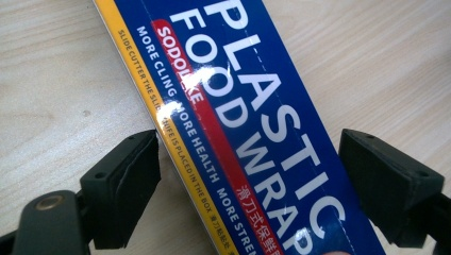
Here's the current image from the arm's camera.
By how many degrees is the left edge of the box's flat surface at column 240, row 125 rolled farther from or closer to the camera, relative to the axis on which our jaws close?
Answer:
Closer by 14 degrees
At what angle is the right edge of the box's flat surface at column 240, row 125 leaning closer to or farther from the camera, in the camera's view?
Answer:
Farther by 17 degrees
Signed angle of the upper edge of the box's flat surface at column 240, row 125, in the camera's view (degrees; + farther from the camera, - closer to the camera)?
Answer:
7
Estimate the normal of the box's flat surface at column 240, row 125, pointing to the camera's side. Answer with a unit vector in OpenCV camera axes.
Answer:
(0.23, -0.11, -0.97)
